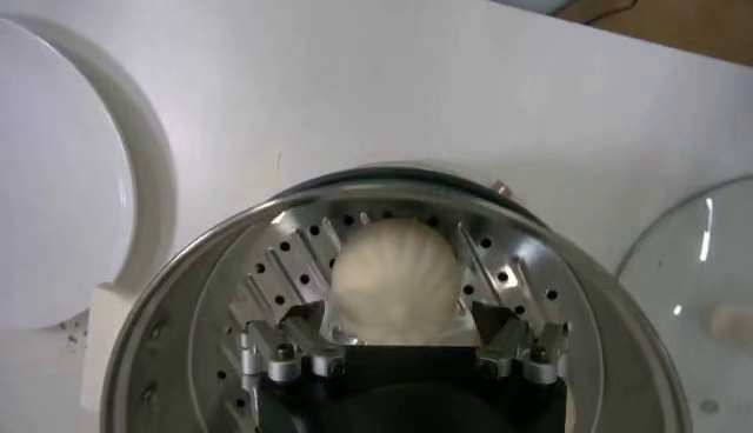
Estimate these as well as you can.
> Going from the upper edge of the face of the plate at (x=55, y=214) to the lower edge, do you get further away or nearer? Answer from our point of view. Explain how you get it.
Normal (right, down, forward): (-0.13, 0.20, -0.97)
Result: Further away.
